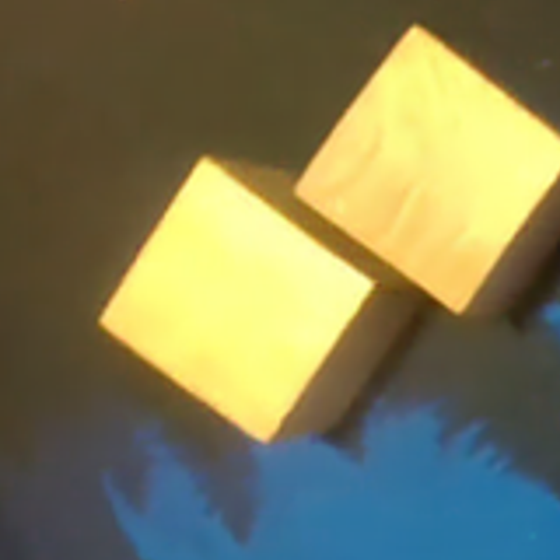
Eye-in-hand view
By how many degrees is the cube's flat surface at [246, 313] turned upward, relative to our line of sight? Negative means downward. -3
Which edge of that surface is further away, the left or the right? Left
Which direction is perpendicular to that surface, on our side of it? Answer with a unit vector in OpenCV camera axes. (-0.35, 0.03, -0.94)
